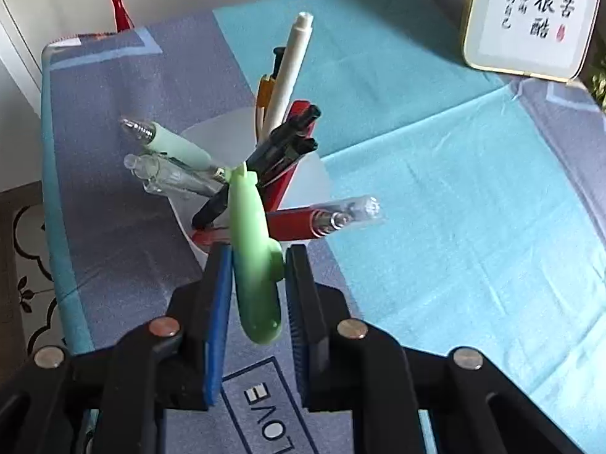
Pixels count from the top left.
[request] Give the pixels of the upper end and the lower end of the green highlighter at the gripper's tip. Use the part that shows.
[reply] x=238, y=164 and x=269, y=343
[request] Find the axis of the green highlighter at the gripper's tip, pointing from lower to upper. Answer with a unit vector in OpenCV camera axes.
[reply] [-0.22, -0.86, 0.46]
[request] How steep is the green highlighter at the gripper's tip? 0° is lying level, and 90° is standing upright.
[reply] 11°
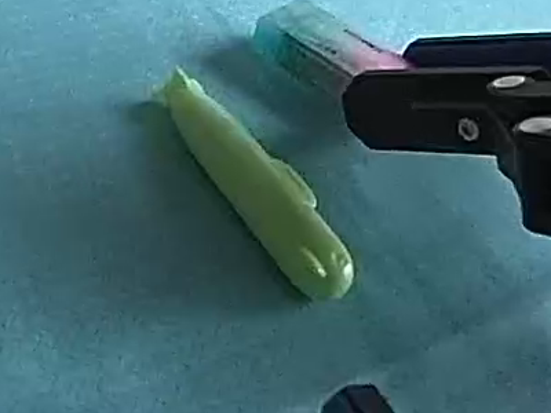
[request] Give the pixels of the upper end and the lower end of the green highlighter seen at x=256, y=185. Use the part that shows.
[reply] x=166, y=77 and x=343, y=294
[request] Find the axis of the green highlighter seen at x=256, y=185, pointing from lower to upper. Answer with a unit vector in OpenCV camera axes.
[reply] [-0.57, -0.69, 0.45]
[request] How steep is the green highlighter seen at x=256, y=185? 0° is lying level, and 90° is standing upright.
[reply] 0°
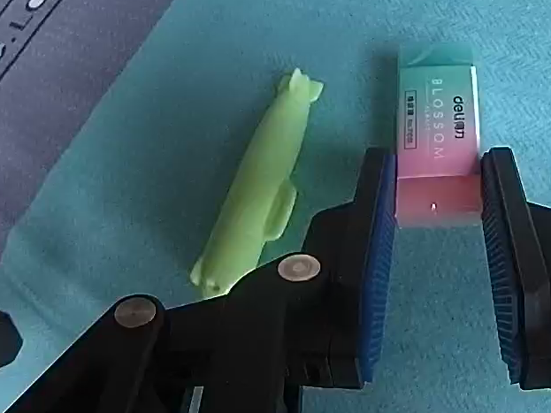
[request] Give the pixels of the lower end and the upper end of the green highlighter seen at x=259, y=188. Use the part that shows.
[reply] x=215, y=302 and x=308, y=74
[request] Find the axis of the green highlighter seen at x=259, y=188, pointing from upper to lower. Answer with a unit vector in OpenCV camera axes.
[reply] [-0.36, 0.90, -0.26]
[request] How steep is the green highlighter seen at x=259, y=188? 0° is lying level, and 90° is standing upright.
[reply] 2°
